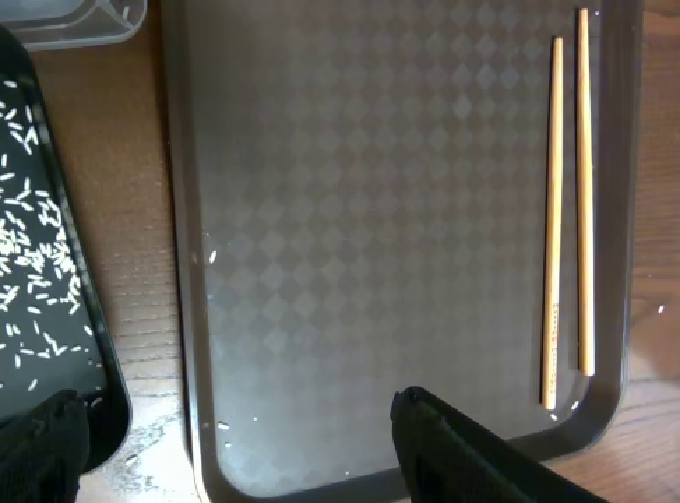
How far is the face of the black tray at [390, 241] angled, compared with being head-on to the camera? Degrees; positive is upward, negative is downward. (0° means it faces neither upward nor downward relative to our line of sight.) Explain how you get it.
Normal (right, down, forward): x=0.47, y=0.10, z=-0.88
Result: -5
